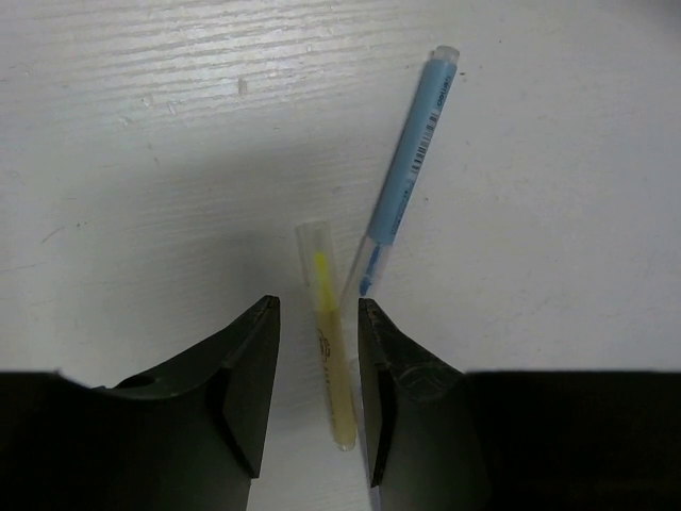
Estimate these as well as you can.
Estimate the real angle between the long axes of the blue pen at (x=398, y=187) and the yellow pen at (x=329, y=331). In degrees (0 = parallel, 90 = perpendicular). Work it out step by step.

Ends: upper (x=448, y=46); lower (x=354, y=311)
Axis, lower to upper (right, down, forward): (0.30, -0.91, -0.27)
Other ends: upper (x=312, y=222); lower (x=348, y=450)
Other axis, lower to upper: (-0.13, -0.94, -0.30)
Result: 25°.

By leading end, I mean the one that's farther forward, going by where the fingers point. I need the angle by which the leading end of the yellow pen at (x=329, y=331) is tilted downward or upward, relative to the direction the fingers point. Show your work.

Ends: upper (x=312, y=222); lower (x=348, y=450)
Axis, lower to upper (right, down, forward): (-0.13, -0.94, -0.30)
Fingers: (0.00, -0.77, 0.64)
Result: Up by 57°.

